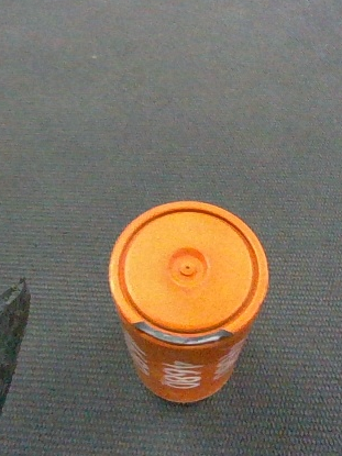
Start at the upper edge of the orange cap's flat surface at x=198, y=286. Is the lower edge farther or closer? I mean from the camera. Closer.
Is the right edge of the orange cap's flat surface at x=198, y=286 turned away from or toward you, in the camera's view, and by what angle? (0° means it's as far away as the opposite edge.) 3° away from me.
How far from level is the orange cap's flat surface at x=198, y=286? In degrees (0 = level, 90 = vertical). 2°.
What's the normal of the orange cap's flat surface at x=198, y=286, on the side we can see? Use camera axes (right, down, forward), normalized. (0.00, -0.56, -0.83)
